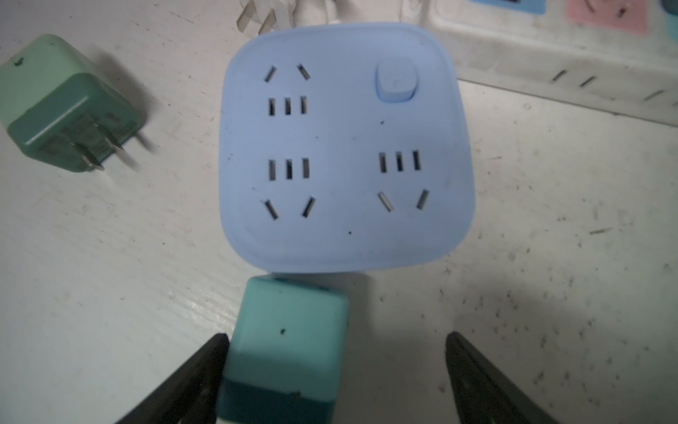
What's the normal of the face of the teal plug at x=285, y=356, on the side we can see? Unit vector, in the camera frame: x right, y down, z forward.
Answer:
(0.01, -0.21, -0.98)
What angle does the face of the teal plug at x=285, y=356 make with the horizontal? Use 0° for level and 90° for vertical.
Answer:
2 deg.
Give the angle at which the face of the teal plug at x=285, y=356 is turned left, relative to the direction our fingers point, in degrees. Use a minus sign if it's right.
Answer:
0
